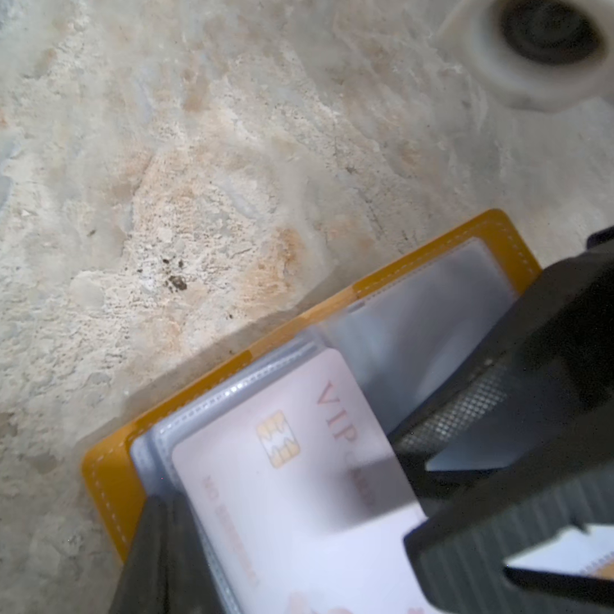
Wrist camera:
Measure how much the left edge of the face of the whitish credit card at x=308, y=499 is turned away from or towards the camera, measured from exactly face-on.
towards by 26 deg
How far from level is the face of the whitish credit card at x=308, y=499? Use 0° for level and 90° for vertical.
12 deg
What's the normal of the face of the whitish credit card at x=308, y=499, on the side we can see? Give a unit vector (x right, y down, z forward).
[0.44, -0.15, -0.89]
